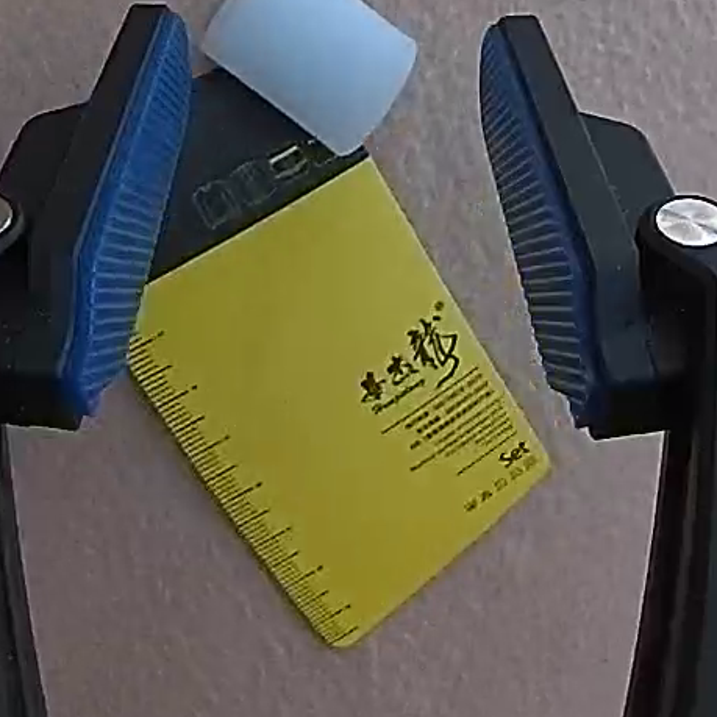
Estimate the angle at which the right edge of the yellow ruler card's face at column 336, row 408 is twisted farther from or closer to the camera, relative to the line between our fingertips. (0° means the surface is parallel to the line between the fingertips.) Farther by 21°
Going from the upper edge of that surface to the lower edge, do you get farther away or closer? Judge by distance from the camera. Farther away
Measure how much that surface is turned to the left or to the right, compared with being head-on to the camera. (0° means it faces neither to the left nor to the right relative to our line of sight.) Right by 22°
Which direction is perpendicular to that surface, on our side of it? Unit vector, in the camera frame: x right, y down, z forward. x=0.39, y=0.19, z=-0.90
